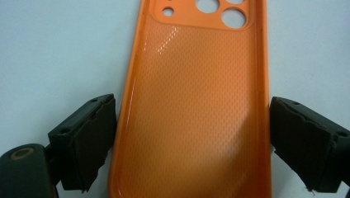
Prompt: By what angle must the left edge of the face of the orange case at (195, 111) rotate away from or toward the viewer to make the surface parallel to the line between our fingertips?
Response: 0 degrees

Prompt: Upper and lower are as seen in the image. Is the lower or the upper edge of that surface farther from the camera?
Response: Upper

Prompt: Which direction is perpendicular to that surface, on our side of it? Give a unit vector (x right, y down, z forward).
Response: [0.00, -0.25, -0.97]

